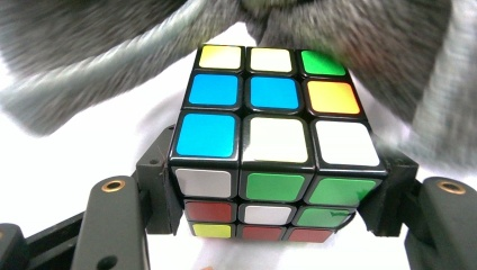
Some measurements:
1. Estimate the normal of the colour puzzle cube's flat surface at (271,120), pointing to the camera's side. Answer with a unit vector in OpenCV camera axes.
(0.05, -0.62, -0.78)
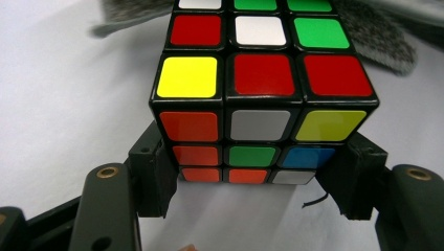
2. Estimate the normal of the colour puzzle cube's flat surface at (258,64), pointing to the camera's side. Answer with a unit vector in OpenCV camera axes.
(0.00, -0.51, -0.86)
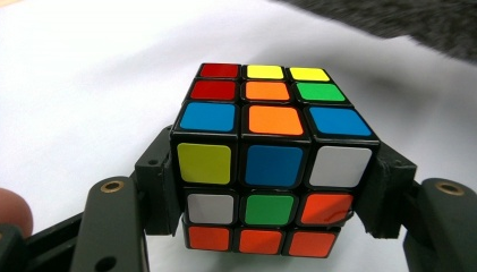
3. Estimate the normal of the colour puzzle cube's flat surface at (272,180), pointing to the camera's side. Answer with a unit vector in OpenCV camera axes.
(-0.01, 0.52, -0.85)
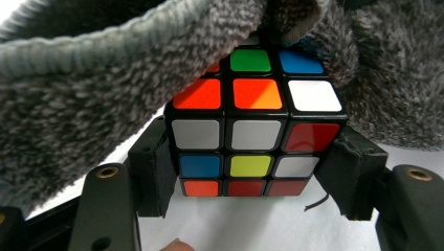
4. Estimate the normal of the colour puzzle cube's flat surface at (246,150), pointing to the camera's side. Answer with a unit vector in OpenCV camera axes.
(0.00, 0.73, -0.68)
